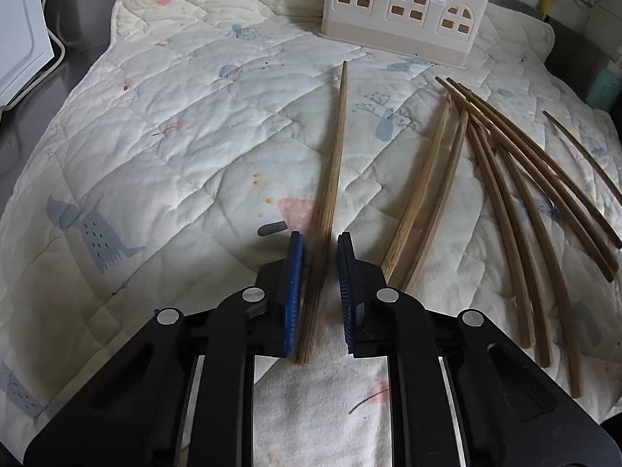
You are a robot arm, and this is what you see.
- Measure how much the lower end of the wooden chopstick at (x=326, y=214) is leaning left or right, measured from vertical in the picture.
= Left by 9°
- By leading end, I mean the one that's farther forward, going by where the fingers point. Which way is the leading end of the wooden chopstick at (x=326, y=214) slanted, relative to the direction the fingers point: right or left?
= Right
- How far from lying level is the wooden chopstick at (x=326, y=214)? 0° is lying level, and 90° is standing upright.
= 1°
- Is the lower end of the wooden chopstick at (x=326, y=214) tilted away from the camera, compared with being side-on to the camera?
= No
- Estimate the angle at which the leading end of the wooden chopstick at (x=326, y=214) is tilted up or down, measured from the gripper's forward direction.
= Up by 32°
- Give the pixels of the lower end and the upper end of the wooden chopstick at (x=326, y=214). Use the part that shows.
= (x=301, y=364) and (x=349, y=61)
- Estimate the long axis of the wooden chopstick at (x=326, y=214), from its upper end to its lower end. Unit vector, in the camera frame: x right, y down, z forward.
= [-0.16, 0.86, -0.49]
